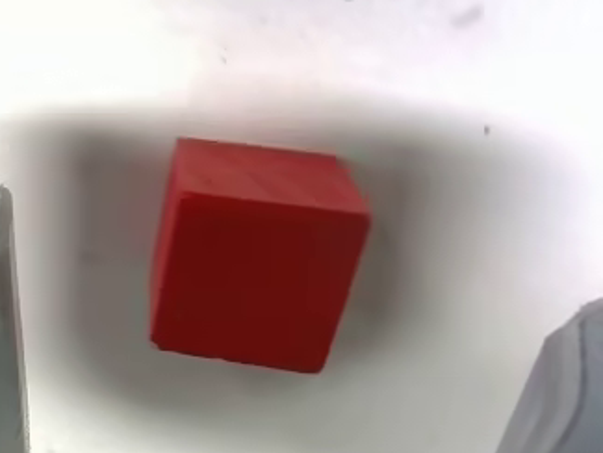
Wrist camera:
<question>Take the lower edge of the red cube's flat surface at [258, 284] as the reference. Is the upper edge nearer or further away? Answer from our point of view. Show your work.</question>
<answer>Normal (right, down, forward): (0.17, 0.38, -0.91)
Result: nearer</answer>
